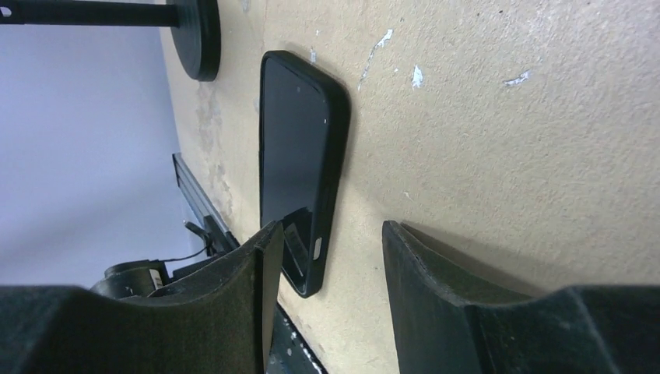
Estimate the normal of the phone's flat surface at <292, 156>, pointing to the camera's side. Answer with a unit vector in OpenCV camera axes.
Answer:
(-0.82, 0.24, -0.52)
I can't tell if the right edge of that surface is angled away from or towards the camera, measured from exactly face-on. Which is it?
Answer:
Towards.
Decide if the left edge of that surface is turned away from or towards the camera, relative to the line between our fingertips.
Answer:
Away.
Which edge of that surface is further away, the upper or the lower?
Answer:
Lower.
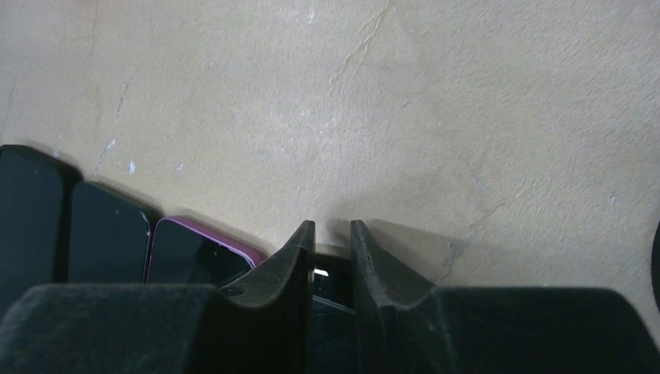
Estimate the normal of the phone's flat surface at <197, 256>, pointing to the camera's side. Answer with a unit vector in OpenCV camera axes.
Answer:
(-0.37, 0.11, -0.92)
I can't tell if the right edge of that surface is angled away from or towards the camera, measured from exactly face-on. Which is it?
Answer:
Towards.
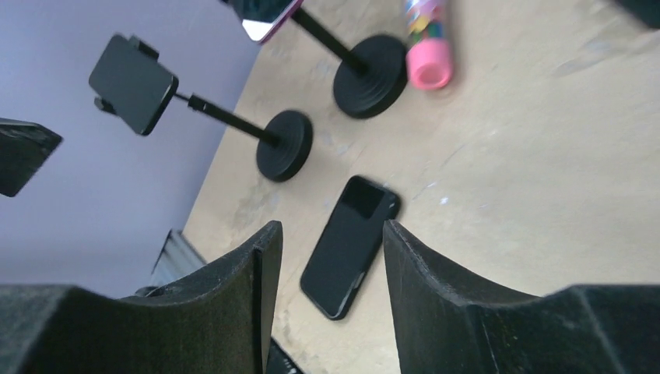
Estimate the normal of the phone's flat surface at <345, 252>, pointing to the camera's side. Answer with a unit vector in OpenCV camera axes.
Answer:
(-0.65, -0.28, -0.70)
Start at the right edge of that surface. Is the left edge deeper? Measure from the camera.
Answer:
Yes.
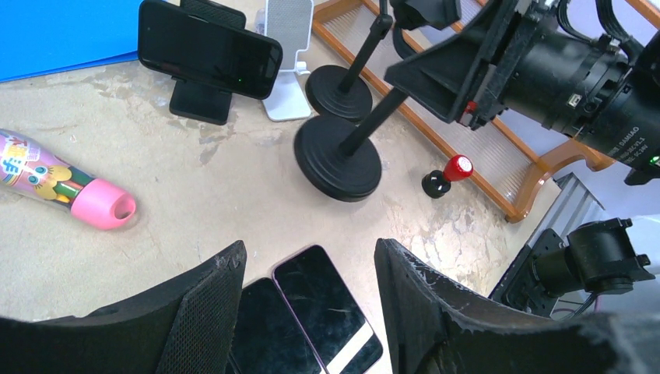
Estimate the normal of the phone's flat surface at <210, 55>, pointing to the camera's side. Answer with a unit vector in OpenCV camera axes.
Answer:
(0.14, 0.67, -0.73)
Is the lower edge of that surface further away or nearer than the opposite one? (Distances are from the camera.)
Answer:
Further away.
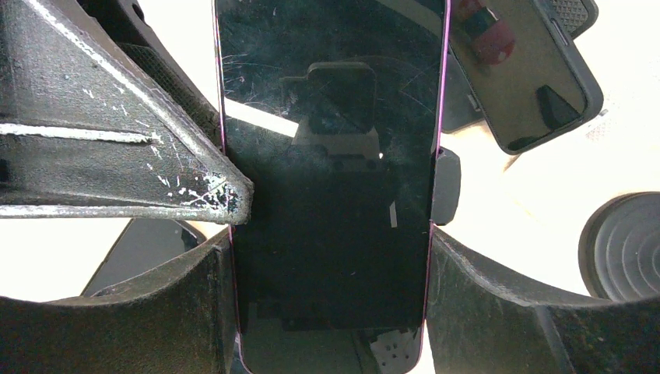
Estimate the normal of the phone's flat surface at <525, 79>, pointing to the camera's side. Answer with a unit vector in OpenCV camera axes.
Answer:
(-0.89, 0.33, -0.32)
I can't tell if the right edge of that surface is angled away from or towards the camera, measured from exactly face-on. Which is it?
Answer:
Towards.
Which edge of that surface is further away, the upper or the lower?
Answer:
Lower.
